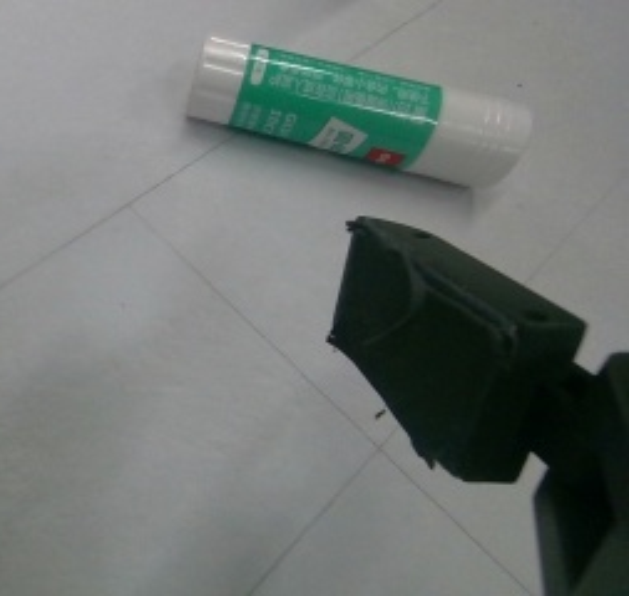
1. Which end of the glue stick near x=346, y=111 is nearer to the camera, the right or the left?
The left end.
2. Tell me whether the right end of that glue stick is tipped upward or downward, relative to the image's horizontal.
Downward.
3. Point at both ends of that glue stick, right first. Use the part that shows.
x=521, y=156 and x=197, y=73
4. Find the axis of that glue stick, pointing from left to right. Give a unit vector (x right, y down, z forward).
(0.92, 0.29, 0.26)
